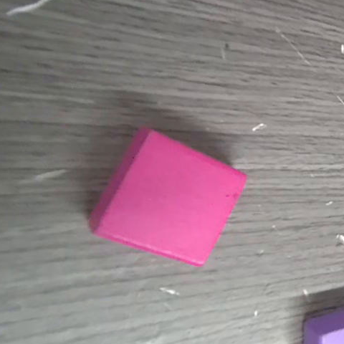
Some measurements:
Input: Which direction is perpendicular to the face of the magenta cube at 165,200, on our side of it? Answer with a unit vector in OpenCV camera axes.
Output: [0.19, 0.13, -0.97]
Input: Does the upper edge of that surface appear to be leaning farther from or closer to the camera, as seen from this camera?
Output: Closer
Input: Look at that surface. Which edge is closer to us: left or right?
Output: Left
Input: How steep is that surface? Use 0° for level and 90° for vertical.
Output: 1 deg
